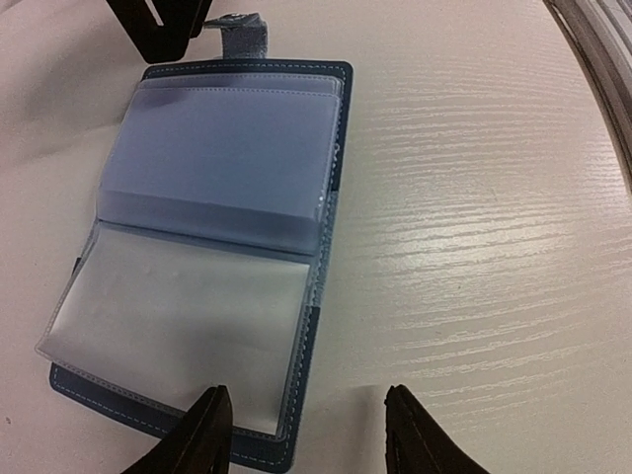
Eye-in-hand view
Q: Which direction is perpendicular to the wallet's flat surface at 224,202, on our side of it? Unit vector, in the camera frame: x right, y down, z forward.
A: (-0.08, -0.17, -0.98)
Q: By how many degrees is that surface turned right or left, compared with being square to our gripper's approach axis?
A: Left by 7°
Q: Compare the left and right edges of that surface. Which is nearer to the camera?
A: The right edge
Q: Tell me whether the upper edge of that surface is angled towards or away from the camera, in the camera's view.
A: Away from the camera
